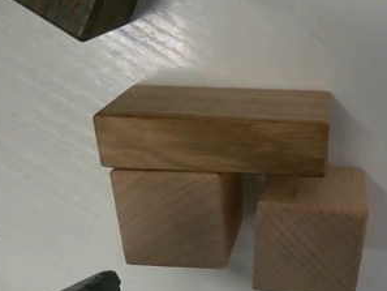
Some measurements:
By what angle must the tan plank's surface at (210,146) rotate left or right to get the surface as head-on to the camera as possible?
turn it right by 14 deg

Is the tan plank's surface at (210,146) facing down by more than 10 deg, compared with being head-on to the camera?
yes

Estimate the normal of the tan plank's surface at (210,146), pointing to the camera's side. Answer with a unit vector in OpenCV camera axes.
[-0.26, 0.32, -0.91]

